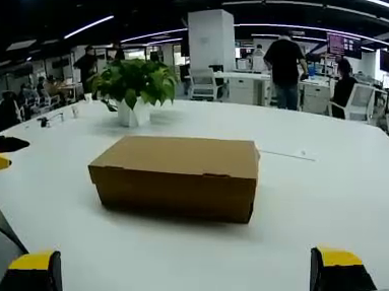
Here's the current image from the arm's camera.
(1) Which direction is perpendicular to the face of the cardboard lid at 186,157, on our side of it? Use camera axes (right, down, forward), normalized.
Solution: x=-0.04, y=-0.92, z=-0.39
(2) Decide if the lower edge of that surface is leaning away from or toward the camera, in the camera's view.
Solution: Toward the camera.
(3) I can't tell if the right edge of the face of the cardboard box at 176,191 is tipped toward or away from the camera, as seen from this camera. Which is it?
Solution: Toward the camera.
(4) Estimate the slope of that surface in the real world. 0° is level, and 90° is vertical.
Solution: 89°.
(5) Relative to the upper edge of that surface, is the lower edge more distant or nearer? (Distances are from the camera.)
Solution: More distant.
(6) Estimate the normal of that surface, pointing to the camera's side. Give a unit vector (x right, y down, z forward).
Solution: x=-0.21, y=0.40, z=-0.89
